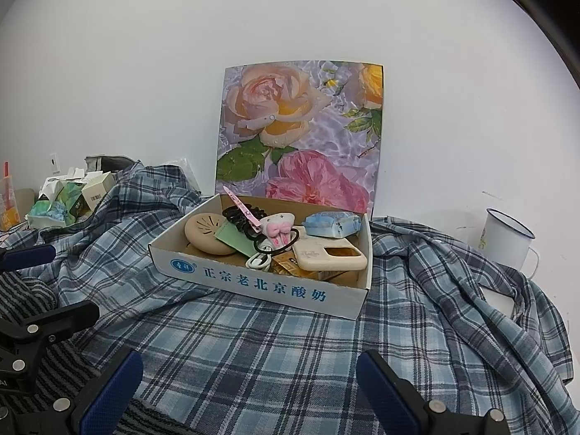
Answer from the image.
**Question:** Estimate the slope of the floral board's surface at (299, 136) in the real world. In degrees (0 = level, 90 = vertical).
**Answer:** 76°

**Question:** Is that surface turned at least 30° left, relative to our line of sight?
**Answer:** no

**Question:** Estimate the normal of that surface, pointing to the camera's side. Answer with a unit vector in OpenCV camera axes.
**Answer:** x=-0.31, y=0.10, z=-0.94

